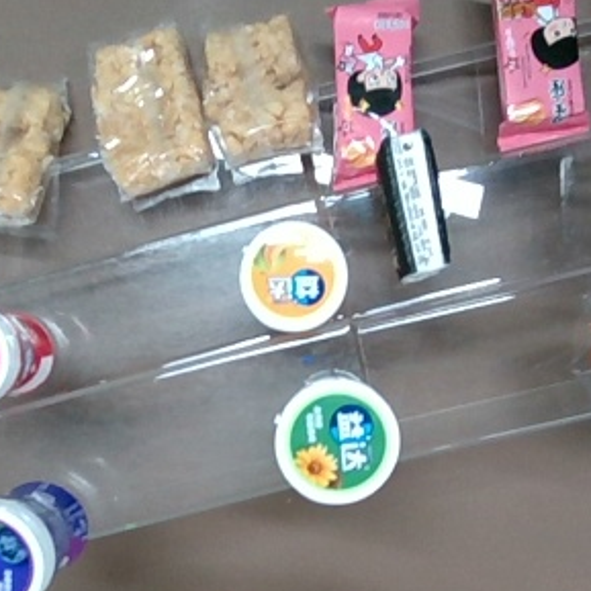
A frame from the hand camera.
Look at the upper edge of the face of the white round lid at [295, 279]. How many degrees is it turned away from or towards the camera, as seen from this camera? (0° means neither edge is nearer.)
4° away from the camera
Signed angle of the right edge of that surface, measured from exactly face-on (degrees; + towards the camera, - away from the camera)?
1
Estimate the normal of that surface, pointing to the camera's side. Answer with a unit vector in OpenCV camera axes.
[-0.02, -0.05, -1.00]
